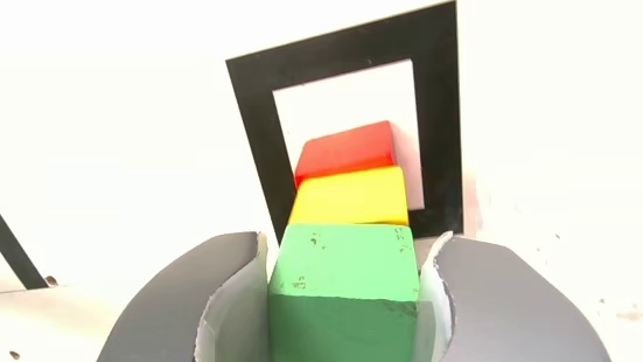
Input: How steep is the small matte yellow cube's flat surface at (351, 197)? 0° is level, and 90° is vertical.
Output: 90°
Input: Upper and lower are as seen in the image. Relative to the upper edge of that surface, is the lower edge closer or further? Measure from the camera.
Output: closer
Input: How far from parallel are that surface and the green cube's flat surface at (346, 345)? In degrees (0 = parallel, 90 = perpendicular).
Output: 75°
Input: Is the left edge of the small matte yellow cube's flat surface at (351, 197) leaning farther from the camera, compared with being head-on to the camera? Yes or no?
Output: yes
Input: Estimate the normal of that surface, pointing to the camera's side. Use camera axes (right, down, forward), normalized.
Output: [-0.14, -0.91, -0.40]
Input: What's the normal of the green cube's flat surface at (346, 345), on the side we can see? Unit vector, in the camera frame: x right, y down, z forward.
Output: [-0.12, 0.17, -0.98]
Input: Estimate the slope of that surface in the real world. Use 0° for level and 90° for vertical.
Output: 14°
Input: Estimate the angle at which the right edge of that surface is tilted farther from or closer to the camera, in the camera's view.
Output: 5° closer to the camera
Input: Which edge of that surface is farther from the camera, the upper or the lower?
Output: the lower edge
